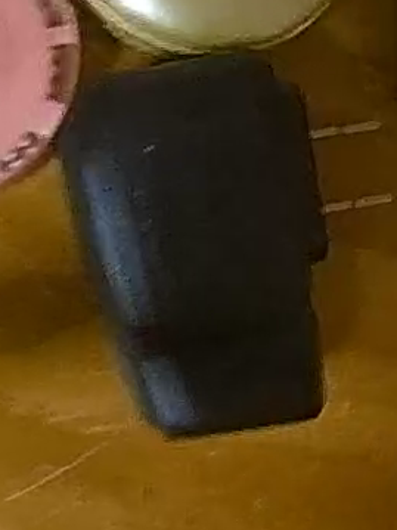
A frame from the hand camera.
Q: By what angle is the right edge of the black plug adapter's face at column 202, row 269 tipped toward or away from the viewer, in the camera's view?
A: 11° away from the viewer.
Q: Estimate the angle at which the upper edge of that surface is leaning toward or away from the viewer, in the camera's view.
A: 2° toward the viewer.
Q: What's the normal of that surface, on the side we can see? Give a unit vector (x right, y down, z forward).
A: (0.18, 0.02, -0.98)
